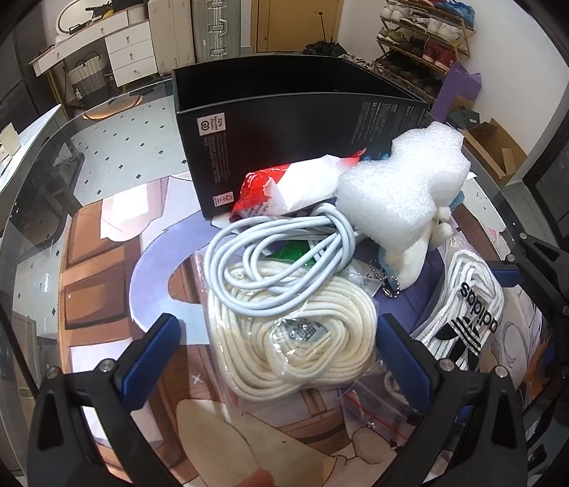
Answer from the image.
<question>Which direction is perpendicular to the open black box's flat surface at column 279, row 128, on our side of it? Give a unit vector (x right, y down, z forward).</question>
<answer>x=0.43, y=0.78, z=-0.45</answer>
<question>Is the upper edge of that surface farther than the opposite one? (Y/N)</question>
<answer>N</answer>
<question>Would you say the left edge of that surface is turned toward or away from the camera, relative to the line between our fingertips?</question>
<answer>toward</answer>
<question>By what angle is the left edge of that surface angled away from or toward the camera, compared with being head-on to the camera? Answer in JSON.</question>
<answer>{"direction": "toward", "degrees": 28}</answer>
